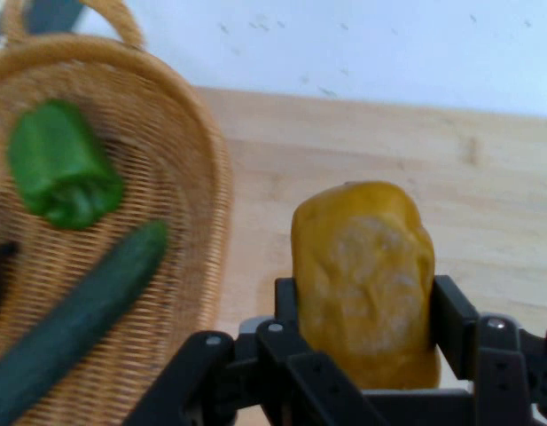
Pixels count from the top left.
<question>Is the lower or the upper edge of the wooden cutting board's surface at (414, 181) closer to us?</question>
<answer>The lower edge</answer>
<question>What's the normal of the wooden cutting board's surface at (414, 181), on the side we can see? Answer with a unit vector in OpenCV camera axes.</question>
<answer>(-0.13, -0.33, -0.93)</answer>
